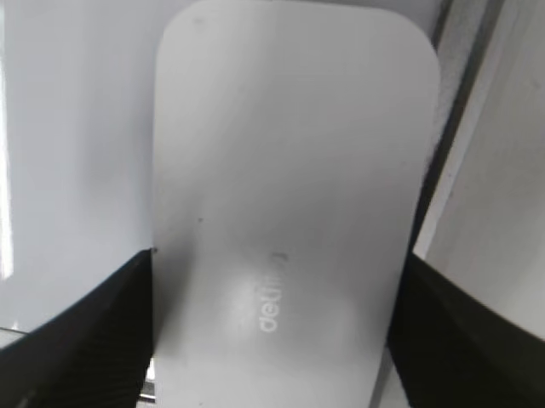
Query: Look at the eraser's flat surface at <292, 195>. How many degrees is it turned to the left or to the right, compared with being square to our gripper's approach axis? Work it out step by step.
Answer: Normal (right, down, forward): [-0.01, 0.28, -0.96]
Fingers: [-0.02, -0.45, 0.89]
Result: 2 degrees left
